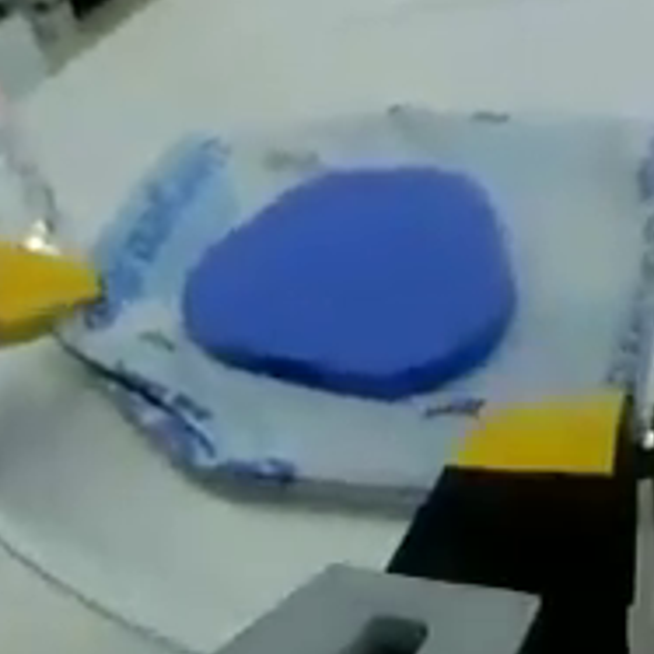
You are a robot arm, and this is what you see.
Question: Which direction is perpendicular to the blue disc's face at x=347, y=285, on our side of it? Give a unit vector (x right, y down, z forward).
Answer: (-0.51, -0.60, -0.62)

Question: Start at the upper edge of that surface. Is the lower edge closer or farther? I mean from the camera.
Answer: Closer

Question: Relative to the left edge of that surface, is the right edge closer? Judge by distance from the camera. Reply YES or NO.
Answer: YES

